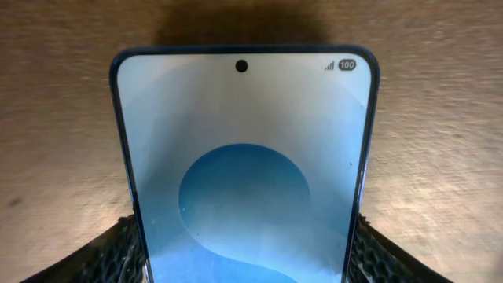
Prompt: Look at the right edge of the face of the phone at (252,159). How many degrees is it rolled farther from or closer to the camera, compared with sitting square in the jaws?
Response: 0°.

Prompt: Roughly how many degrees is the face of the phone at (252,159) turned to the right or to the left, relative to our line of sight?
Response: 0°.

